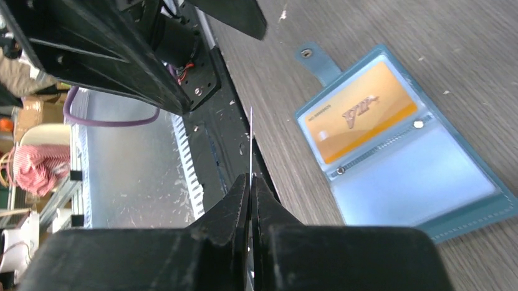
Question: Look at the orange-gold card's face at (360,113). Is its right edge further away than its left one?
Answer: no

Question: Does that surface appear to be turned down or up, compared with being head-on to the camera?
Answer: up

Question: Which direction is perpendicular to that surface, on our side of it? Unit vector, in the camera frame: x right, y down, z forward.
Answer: [-0.63, -0.17, -0.75]

